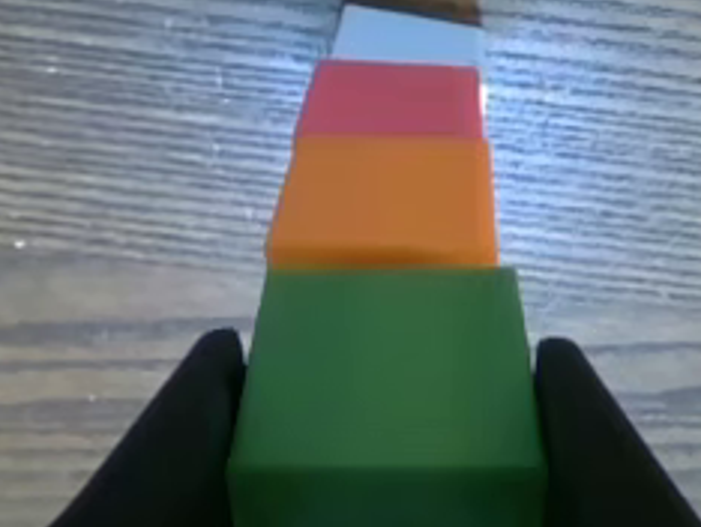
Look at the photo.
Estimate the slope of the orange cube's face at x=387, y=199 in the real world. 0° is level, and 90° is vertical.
85 deg
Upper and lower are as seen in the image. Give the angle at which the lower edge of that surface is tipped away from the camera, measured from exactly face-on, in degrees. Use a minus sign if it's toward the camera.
-54
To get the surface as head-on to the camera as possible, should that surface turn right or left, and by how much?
turn it left by 6 deg
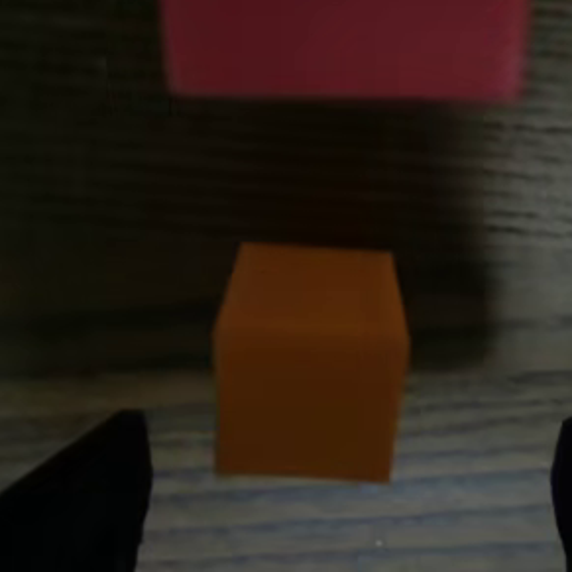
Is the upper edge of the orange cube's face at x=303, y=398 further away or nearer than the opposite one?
nearer
